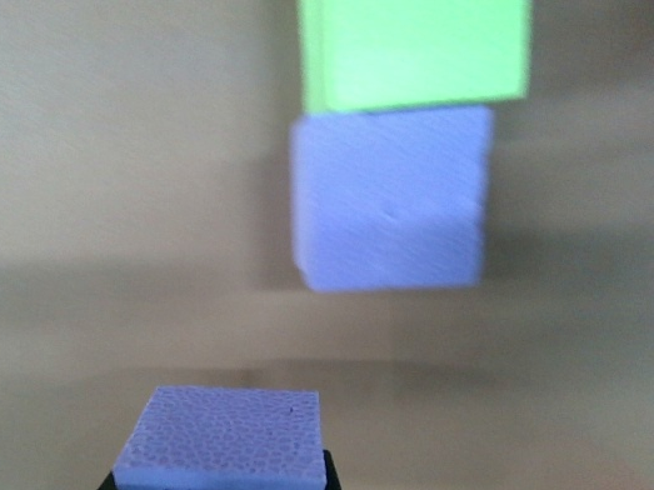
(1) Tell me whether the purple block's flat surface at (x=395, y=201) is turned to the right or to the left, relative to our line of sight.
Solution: Right
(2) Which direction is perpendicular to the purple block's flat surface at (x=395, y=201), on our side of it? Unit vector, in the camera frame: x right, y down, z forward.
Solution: [0.18, 0.21, -0.96]
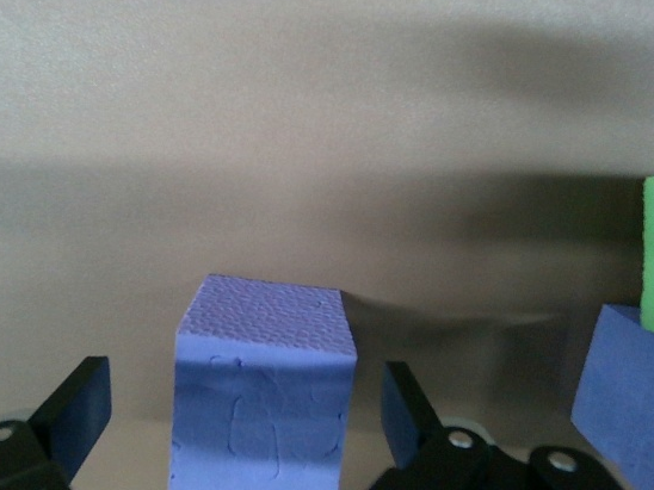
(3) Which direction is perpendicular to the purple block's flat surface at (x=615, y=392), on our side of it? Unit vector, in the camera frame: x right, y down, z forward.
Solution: [-0.98, -0.11, -0.14]
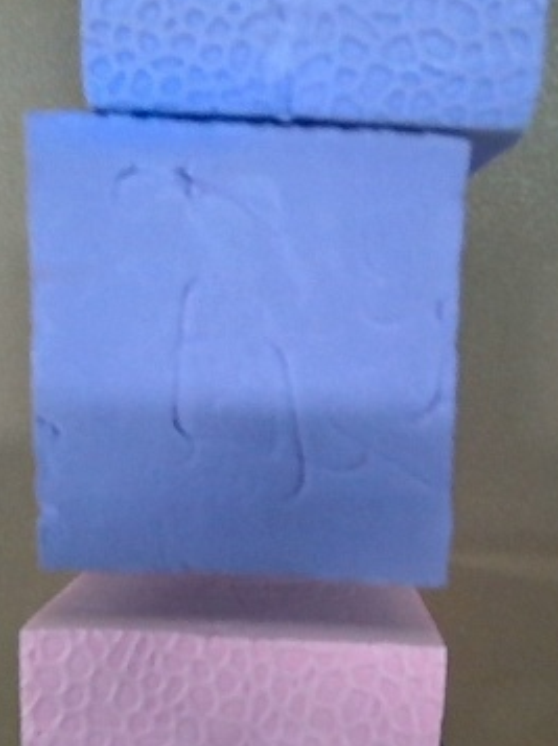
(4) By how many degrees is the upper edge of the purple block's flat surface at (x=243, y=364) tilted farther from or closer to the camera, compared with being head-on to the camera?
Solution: Closer by 3 degrees
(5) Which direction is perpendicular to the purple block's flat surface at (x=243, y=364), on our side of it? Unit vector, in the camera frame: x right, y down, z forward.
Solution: [0.01, 0.06, -1.00]
